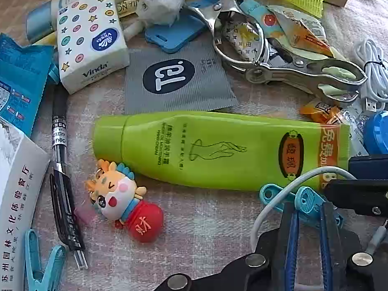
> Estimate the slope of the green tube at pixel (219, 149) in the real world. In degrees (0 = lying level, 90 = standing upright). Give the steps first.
Ends: right (349, 152); left (93, 146)
Axis, left to right (right, down, forward): [1.00, 0.03, -0.04]
Up: [-0.04, -0.41, -0.91]
Result: 0°.
